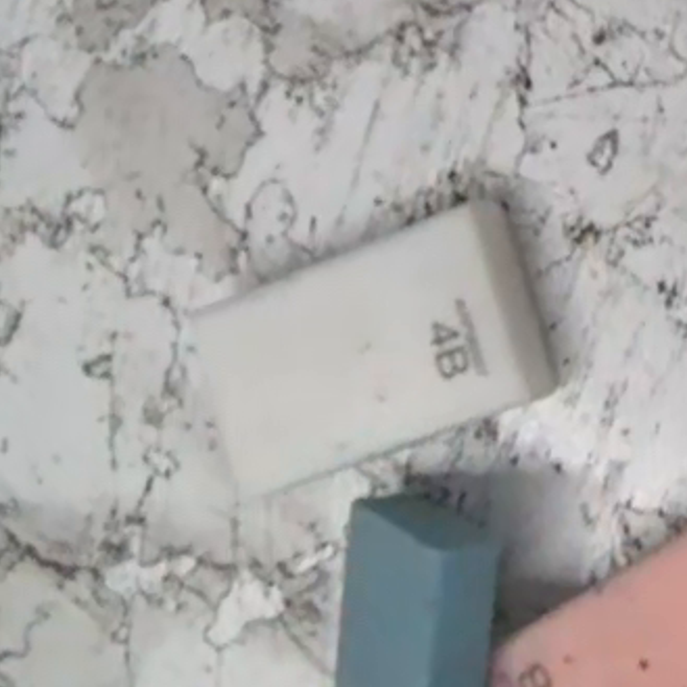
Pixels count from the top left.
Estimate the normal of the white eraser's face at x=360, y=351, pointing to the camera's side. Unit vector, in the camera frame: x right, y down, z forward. [-0.59, 0.04, -0.81]
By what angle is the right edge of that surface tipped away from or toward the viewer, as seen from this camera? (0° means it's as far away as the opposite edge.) Toward the viewer by 35°
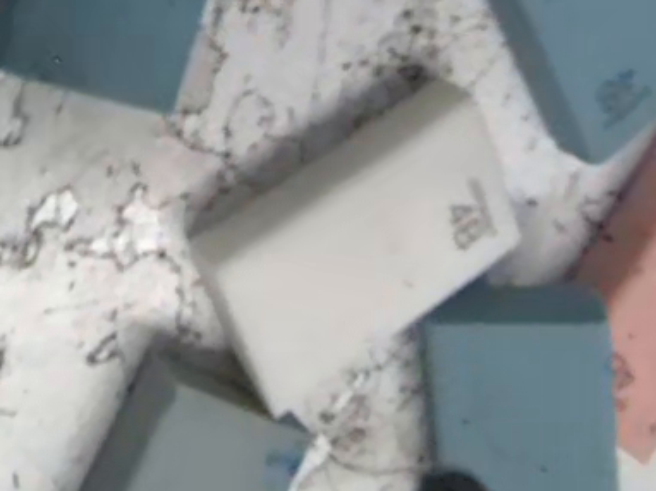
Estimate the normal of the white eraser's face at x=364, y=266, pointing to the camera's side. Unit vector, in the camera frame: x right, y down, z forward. [0.53, 0.42, -0.74]
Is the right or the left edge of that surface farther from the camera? The right edge
